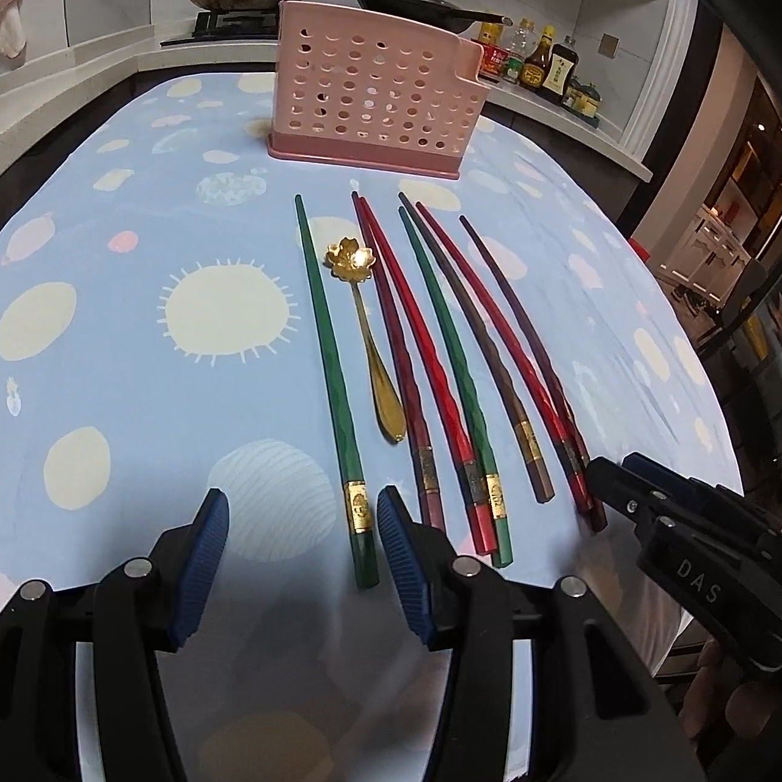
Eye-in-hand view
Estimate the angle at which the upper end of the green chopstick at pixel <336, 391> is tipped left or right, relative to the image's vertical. 10 degrees left
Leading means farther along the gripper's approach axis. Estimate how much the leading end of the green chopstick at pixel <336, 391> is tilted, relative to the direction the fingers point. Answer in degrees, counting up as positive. 45
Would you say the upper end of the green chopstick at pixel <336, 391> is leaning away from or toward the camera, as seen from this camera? Away
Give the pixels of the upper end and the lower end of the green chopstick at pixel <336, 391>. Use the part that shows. <297, 195> and <369, 588>
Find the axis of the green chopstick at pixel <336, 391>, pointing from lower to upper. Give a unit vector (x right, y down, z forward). (-0.23, -0.86, 0.47)
